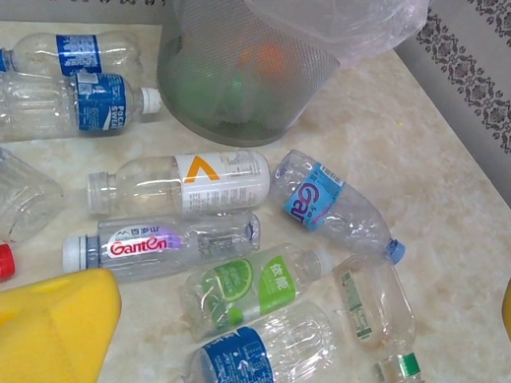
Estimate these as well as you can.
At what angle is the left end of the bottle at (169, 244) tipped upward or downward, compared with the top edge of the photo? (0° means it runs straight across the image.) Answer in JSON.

{"direction": "down", "degrees": 6}

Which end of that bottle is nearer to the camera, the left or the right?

Left.

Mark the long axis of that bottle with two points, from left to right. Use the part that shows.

(63, 255) and (260, 234)

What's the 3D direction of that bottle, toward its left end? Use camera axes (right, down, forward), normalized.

[-0.89, 0.03, -0.45]

